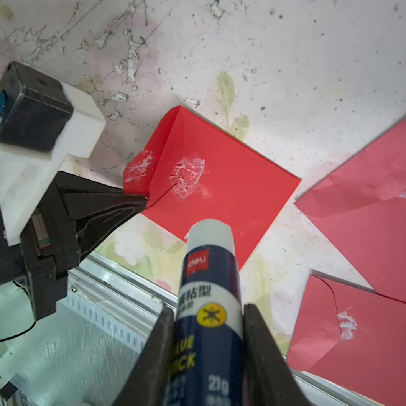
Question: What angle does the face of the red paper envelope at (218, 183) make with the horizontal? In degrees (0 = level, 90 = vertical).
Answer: 3°.

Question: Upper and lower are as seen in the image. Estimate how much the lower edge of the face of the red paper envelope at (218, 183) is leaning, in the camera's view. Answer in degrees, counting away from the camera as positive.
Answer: 23

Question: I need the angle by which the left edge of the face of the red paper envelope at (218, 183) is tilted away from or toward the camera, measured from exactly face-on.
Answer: Away by 18°.

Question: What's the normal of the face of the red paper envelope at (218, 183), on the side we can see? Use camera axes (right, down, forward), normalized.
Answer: [-0.34, 0.43, -0.83]

